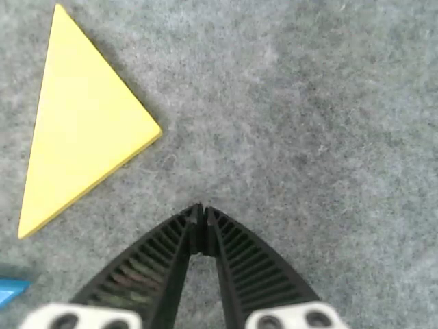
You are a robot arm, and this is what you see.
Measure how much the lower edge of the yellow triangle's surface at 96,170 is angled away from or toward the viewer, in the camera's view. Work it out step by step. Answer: Normal (right, down, forward): [0.09, -0.06, -0.99]
Result: toward by 3°
